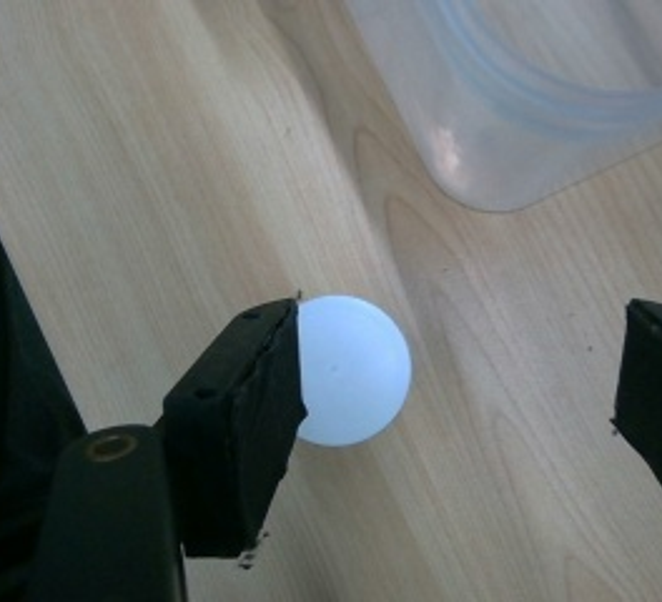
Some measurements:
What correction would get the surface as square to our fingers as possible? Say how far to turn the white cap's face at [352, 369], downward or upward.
turn it downward by 23°
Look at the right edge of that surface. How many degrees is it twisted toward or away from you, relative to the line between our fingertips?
0°
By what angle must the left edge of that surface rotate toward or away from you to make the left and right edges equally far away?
turn it toward me by 6°
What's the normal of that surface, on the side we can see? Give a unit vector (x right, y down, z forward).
[-0.15, -0.08, -0.99]
